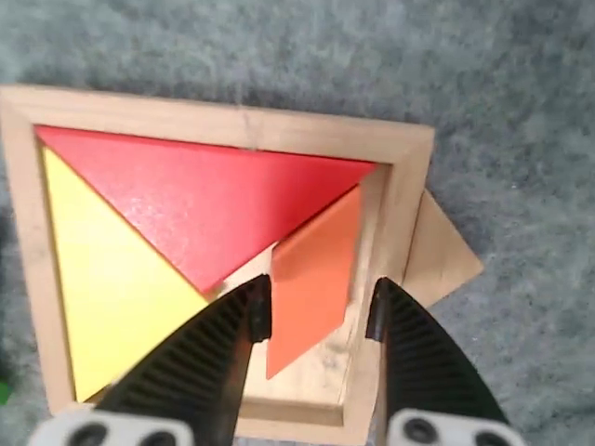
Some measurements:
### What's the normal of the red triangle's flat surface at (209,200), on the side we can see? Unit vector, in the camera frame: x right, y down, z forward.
(-0.05, 0.38, -0.92)

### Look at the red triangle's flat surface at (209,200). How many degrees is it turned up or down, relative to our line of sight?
down by 20°

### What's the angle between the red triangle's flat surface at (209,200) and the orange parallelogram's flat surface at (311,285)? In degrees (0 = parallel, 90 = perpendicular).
3°

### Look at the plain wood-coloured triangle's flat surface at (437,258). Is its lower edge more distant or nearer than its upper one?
more distant

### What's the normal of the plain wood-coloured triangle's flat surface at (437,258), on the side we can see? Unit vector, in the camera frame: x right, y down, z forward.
(-0.10, 0.37, -0.92)

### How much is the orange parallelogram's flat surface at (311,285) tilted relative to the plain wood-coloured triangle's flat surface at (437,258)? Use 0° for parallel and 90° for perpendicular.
5°

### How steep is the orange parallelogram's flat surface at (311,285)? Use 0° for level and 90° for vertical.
3°

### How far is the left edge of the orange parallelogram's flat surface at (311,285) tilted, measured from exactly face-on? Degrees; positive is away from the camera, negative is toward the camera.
-2

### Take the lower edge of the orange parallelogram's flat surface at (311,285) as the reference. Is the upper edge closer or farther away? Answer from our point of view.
closer

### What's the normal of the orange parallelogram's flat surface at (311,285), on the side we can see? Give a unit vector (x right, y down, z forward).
(-0.01, 0.40, -0.92)

